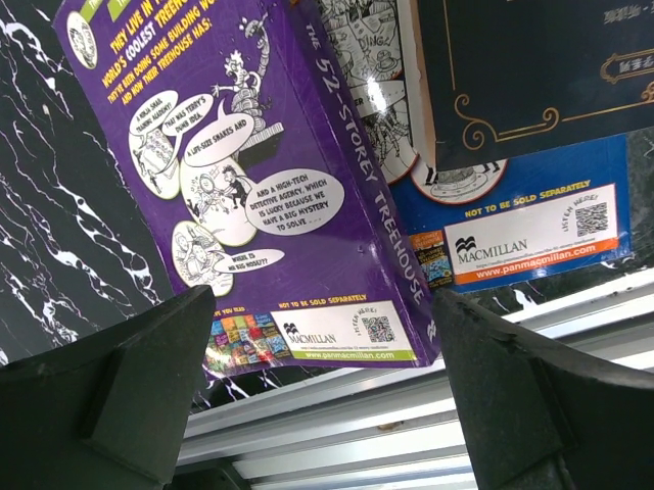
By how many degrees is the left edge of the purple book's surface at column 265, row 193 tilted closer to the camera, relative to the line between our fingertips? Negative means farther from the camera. -32
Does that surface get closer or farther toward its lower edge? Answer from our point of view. farther
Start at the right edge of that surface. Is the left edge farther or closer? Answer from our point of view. farther
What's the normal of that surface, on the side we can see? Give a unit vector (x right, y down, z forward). (-0.53, 0.43, -0.73)
